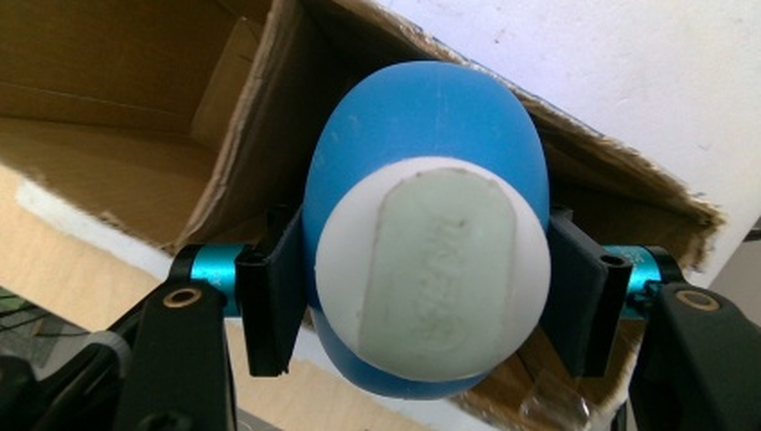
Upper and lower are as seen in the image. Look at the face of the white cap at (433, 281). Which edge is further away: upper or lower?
lower
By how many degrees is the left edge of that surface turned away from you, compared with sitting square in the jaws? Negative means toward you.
1
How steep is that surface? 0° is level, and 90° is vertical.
7°
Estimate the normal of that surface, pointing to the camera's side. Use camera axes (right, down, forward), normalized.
x=-0.01, y=0.13, z=-0.99
